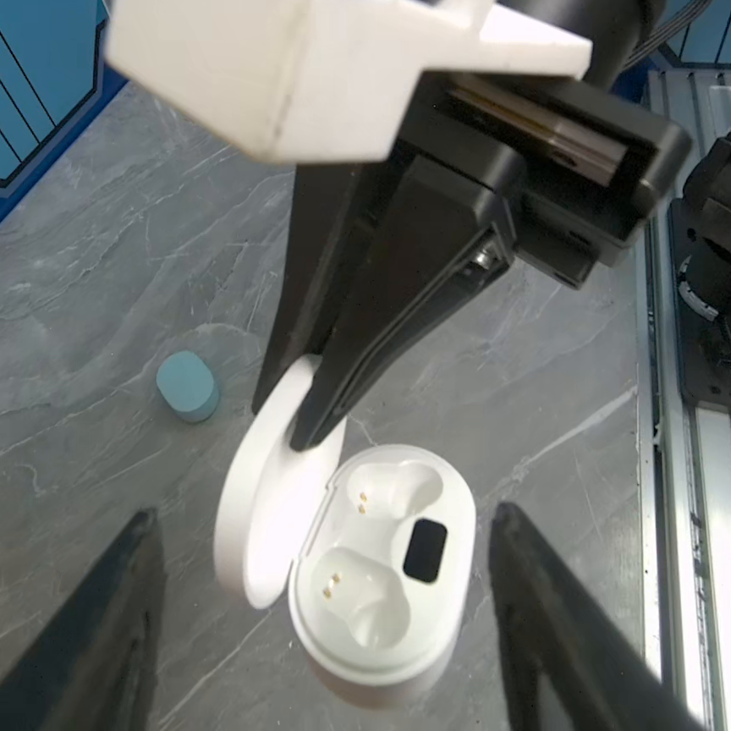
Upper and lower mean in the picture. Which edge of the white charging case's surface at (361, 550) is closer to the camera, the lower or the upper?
the lower edge
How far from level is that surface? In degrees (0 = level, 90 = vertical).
16 degrees
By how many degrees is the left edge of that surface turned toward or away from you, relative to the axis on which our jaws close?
4 degrees away from me
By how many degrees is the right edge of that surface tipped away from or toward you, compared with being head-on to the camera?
2 degrees toward me
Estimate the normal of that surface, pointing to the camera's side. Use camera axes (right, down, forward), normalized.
[-0.03, -0.72, -0.70]
